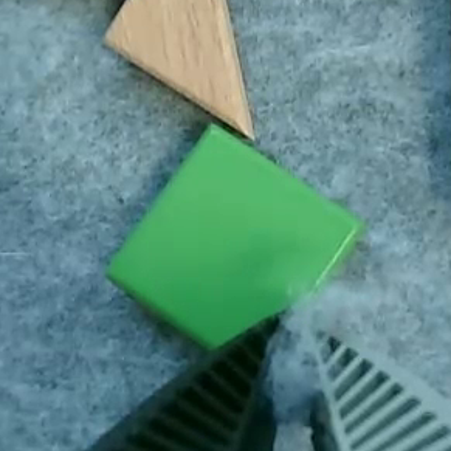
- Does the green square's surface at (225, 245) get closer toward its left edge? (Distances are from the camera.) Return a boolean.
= False
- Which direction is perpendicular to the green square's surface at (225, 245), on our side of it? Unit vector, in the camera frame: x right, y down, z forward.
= (-0.19, -0.11, -0.98)
